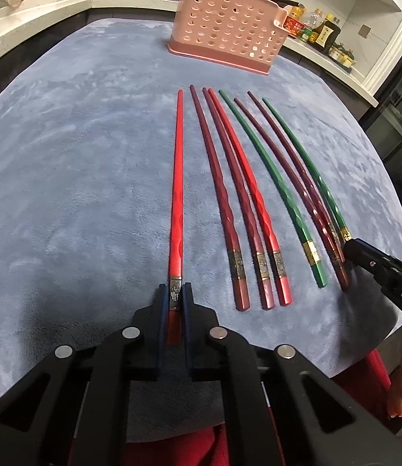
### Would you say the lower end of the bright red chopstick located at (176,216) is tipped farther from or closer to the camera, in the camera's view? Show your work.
Ends: lower (173,344); upper (180,89)
Axis, upper to lower (right, down, forward): (0.02, 0.92, -0.40)
Result: Closer to the camera

